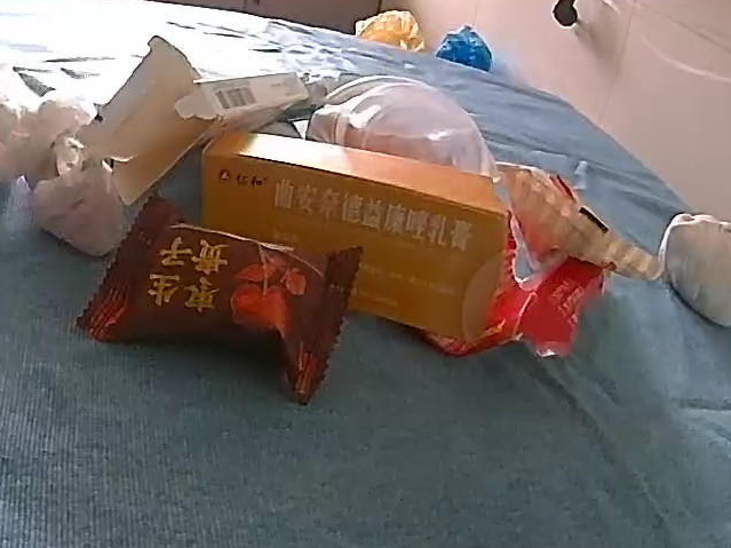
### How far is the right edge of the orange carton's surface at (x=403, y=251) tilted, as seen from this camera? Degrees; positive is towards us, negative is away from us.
2

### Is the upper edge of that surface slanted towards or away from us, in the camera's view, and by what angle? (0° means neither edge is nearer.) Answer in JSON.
{"direction": "towards", "degrees": 20}

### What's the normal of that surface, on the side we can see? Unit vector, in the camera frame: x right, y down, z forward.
[-0.08, 0.37, -0.93]

